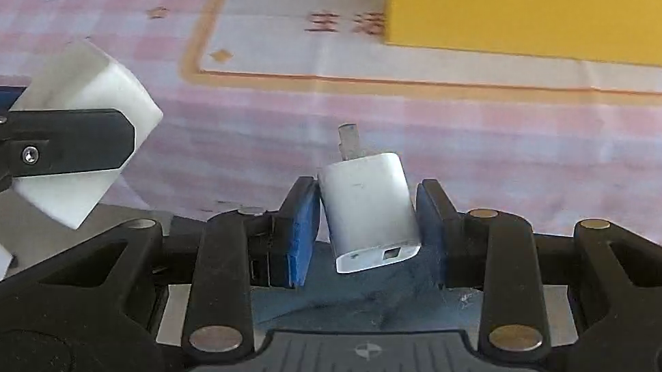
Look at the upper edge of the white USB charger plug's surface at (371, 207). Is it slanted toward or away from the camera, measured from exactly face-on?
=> away
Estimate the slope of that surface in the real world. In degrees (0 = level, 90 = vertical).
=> 15 deg
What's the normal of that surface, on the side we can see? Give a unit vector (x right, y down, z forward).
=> (-0.08, -0.27, -0.96)
